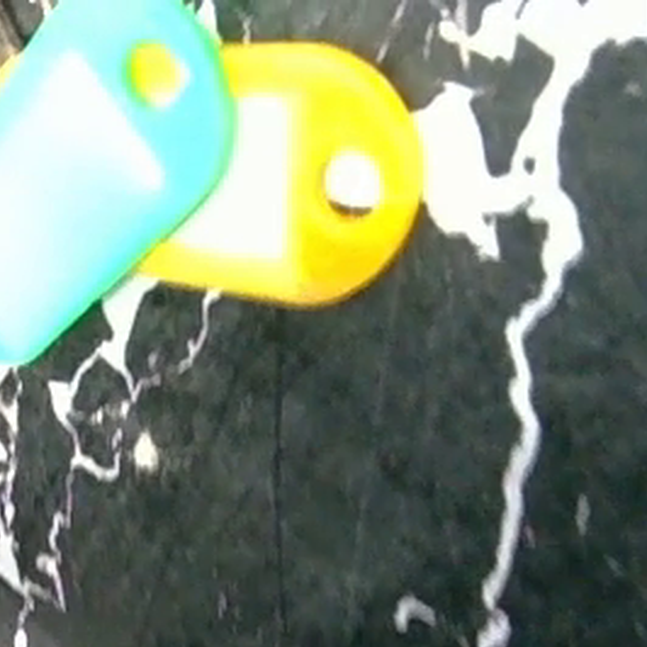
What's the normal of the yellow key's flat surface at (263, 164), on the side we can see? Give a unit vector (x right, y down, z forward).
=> [-0.38, 0.32, -0.87]
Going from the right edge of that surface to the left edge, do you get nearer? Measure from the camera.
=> no
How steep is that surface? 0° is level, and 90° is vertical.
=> 9°
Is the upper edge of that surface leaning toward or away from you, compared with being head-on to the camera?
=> toward
